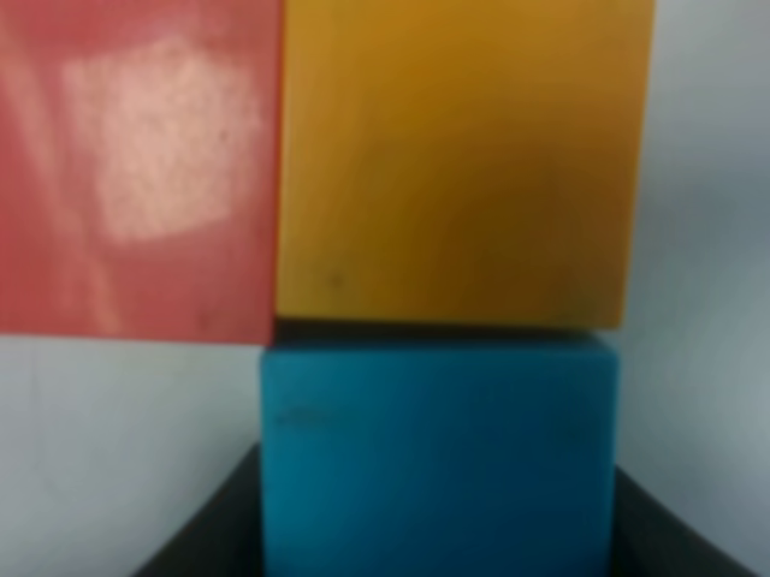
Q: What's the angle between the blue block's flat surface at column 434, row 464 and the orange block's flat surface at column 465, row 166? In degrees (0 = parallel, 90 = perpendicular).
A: 5 deg
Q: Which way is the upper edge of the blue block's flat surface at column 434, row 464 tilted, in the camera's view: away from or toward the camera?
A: toward the camera
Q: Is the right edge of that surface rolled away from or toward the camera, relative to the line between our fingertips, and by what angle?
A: away from the camera by 3 deg
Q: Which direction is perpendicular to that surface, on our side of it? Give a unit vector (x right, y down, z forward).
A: x=0.05, y=0.19, z=-0.98
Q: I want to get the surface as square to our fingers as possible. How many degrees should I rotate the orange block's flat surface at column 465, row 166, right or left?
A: turn it left by 6 deg
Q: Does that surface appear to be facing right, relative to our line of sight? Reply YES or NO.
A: YES
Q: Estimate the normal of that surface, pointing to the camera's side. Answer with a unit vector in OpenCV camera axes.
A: x=0.10, y=0.11, z=-0.99
